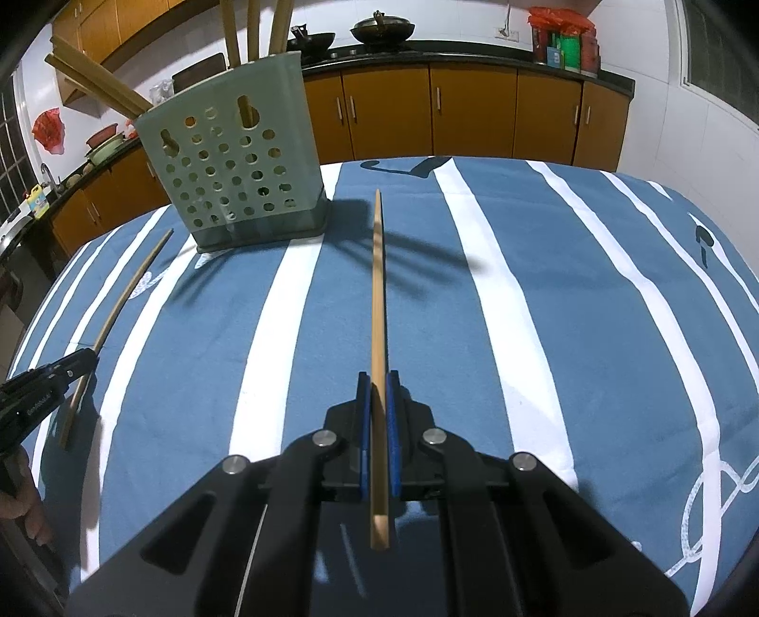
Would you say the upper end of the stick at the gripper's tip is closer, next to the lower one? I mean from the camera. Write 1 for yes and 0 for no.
0
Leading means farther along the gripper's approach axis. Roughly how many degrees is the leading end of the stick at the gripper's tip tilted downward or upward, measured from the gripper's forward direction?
30° up
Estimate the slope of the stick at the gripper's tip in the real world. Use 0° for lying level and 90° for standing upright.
4°
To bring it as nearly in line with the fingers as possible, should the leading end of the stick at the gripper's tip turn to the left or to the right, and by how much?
0°
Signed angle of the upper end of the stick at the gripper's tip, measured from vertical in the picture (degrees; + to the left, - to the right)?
0
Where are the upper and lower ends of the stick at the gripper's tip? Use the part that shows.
x=377, y=189 and x=380, y=550
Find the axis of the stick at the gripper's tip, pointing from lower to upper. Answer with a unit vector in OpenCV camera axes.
(-0.01, -0.70, 0.71)
